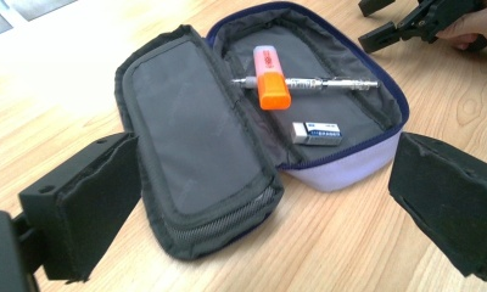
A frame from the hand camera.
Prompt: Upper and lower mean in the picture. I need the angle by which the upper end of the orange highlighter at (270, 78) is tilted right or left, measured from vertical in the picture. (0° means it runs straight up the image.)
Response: Left by 12°.

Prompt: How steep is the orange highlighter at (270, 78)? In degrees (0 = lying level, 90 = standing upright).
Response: 17°.

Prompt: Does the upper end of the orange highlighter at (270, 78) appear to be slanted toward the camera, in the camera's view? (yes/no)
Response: No.

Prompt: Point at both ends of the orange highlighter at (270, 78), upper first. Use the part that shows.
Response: (263, 44) and (277, 111)

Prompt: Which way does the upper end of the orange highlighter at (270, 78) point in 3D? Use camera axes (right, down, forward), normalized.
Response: (-0.02, -0.65, 0.76)

